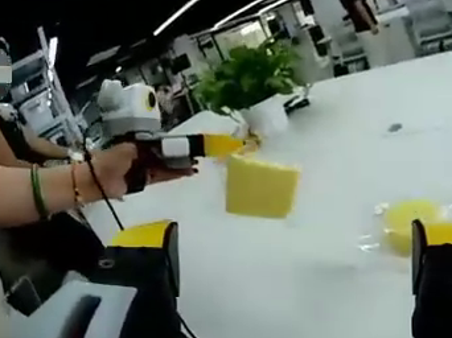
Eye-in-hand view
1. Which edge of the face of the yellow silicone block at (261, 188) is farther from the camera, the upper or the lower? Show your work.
Normal (right, down, forward): [-0.18, 0.12, -0.97]
Result: Lower.
